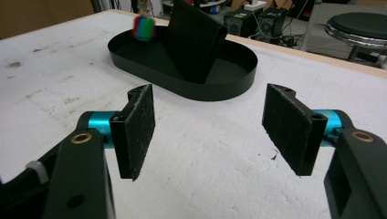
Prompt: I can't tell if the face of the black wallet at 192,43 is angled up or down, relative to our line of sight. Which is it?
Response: up

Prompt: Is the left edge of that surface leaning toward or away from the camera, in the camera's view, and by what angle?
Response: 62° away

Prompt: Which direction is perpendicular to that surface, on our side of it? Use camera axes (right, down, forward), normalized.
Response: (-0.85, -0.08, -0.52)

